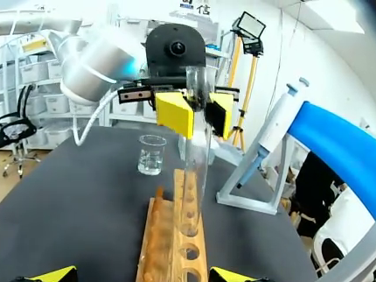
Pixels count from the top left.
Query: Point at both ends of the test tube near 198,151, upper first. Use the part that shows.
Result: 200,66 and 188,236
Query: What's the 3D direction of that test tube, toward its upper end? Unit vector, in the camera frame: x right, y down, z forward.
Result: [0.05, -0.95, -0.31]
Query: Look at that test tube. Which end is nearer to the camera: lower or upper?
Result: upper
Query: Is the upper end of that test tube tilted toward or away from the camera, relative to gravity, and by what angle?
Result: toward by 1 deg
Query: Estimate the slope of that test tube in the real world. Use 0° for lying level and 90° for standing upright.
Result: 81 deg
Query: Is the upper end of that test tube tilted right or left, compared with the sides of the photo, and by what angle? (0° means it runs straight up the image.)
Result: right by 4 deg
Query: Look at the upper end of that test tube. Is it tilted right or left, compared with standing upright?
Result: left
